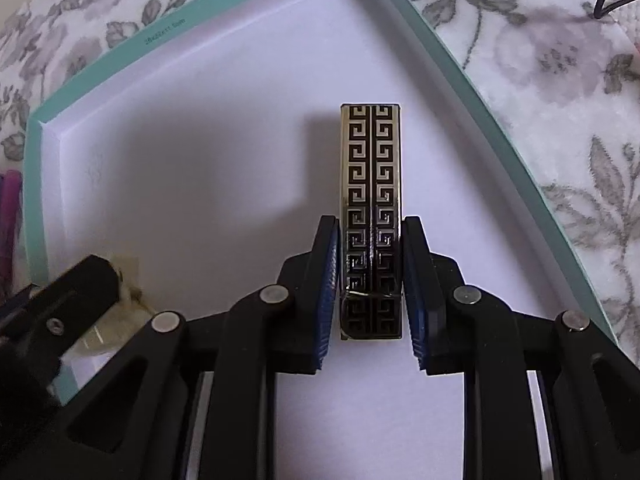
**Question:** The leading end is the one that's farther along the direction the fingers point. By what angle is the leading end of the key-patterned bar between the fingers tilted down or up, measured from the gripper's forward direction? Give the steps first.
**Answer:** Ends: upper (370, 103); lower (372, 340)
Axis, lower to upper (right, down, forward): (0.00, -0.99, -0.12)
Fingers: (0.11, -0.53, 0.84)
Result: Up by 65 degrees

